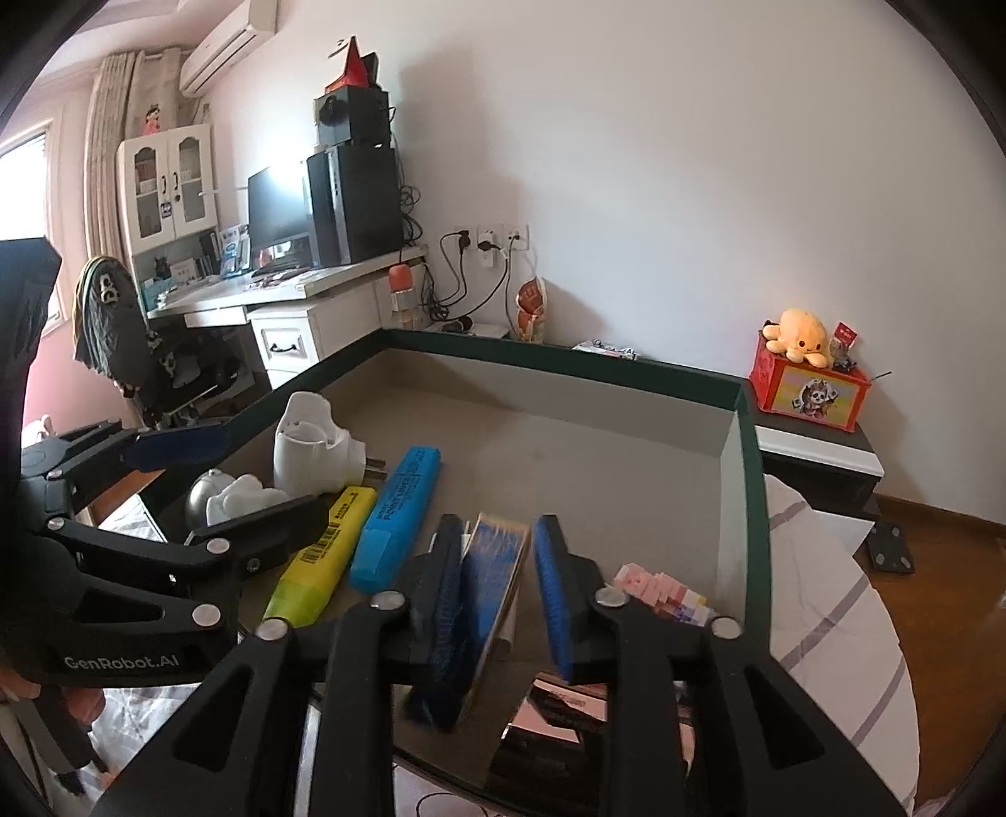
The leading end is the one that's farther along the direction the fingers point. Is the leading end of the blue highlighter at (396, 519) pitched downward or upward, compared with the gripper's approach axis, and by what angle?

19 deg up

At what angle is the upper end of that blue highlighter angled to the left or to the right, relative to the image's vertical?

25 deg right

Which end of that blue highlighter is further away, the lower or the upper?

upper

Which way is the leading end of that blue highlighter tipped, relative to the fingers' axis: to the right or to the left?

right

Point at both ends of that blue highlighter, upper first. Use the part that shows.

(431, 445) and (362, 593)

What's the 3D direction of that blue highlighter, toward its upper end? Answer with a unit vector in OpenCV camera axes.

[0.14, -0.50, 0.85]

